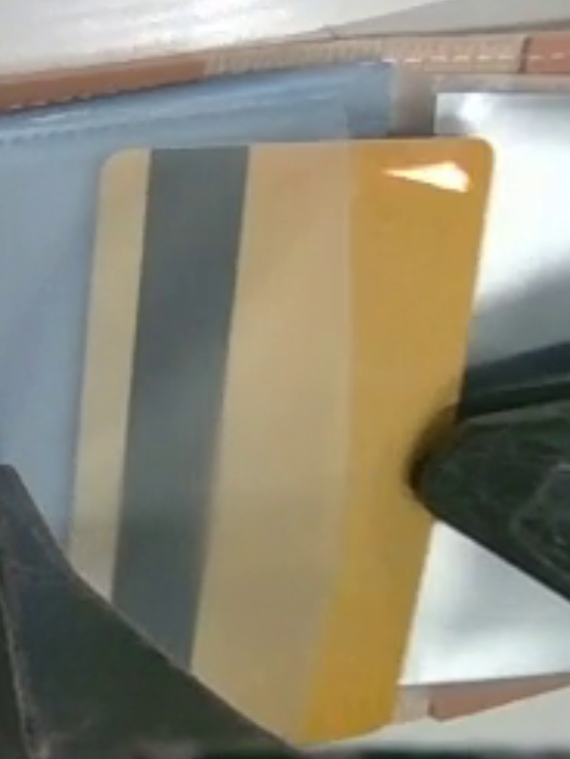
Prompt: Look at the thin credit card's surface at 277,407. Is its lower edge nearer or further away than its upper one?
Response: further away

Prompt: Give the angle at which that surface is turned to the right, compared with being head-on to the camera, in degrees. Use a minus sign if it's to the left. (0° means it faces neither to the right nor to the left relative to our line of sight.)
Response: 32

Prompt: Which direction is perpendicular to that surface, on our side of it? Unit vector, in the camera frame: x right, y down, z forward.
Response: [0.49, 0.36, -0.79]

